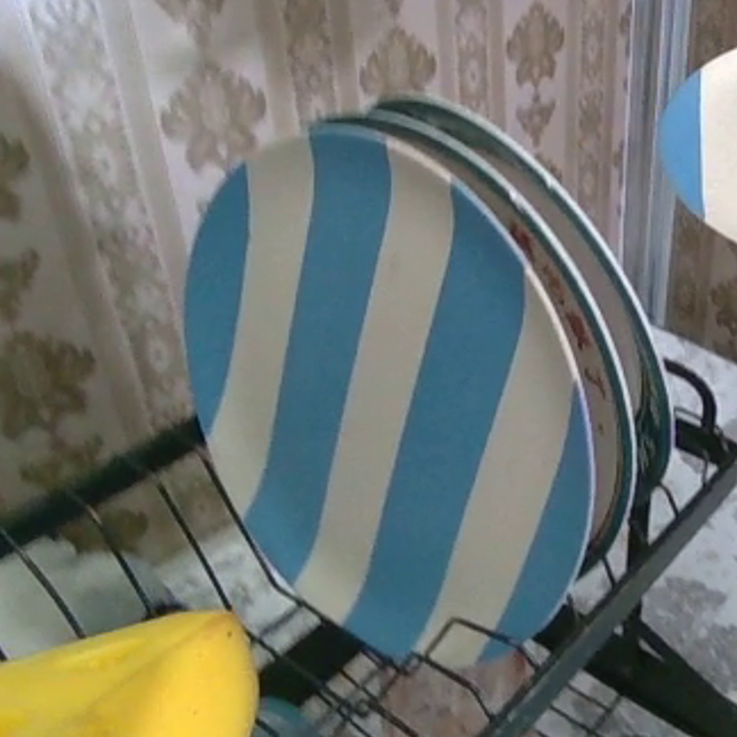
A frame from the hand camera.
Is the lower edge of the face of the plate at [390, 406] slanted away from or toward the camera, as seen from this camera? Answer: away from the camera
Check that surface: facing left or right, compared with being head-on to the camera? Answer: left
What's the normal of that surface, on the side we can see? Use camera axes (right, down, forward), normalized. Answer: [-0.74, 0.27, -0.61]
